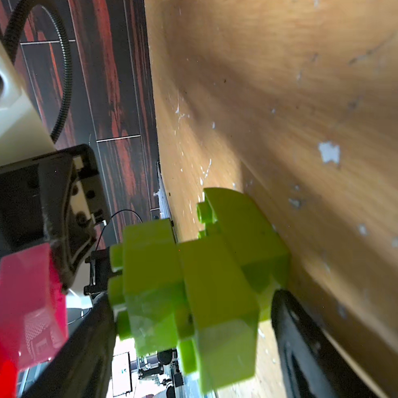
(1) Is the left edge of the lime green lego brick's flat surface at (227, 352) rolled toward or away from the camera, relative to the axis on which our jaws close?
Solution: Toward.
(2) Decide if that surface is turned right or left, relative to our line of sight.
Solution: Right.
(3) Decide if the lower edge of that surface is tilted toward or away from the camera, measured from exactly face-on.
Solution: Away.
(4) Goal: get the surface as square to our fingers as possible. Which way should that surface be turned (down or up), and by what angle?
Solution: Turn it 2° down.
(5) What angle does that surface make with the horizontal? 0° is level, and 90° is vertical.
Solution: 89°.
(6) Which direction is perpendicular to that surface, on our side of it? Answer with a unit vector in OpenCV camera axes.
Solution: x=0.25, y=0.53, z=-0.81
